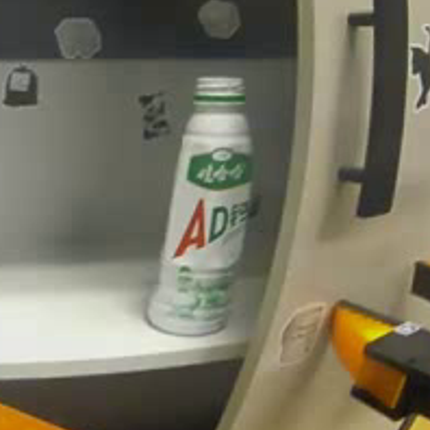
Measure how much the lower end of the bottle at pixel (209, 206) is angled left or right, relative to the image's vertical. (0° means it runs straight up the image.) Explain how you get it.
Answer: Ends: lower (183, 335); upper (221, 76)
Result: left by 9 degrees
